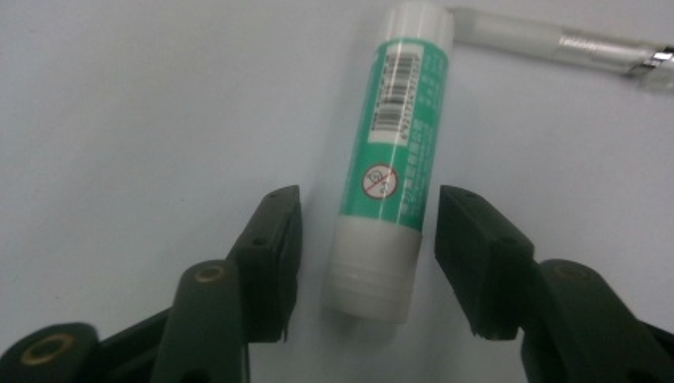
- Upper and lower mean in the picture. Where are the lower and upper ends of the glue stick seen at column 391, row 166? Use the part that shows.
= column 361, row 316 and column 424, row 3
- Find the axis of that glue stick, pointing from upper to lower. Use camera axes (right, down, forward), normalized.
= (-0.22, 0.96, -0.19)
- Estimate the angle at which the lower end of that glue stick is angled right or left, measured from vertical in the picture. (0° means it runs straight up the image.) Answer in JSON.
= {"direction": "left", "degrees": 11}
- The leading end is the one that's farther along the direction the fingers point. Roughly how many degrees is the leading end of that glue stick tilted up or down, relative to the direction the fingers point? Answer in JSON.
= {"direction": "up", "degrees": 60}
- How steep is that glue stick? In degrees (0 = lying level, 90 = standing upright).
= 0 degrees
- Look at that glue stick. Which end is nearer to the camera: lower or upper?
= lower
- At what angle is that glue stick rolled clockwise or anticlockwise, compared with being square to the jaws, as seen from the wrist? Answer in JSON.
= {"direction": "clockwise", "degrees": 14}
